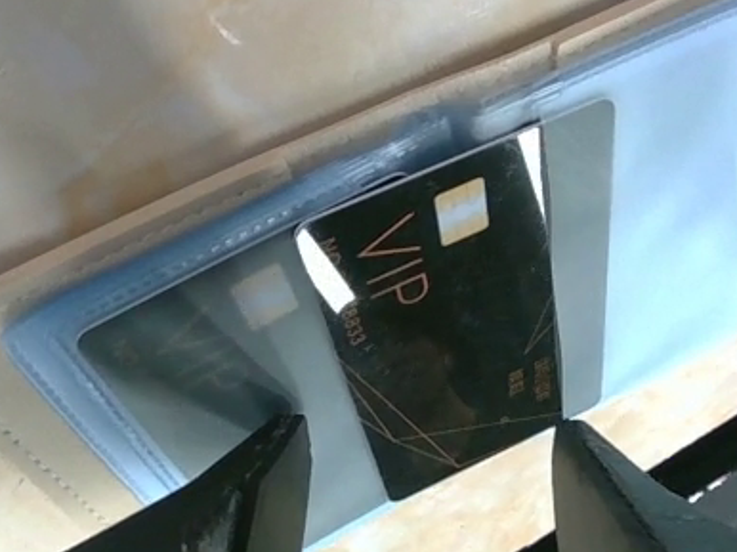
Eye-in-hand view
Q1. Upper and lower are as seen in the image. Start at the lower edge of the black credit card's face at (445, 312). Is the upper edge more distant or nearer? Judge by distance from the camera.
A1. Nearer.

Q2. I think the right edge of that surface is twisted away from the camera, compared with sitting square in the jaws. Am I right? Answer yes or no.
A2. Yes.

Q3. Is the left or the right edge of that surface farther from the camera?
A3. The right edge.

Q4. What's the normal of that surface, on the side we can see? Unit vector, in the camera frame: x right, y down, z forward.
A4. x=0.37, y=0.60, z=-0.71

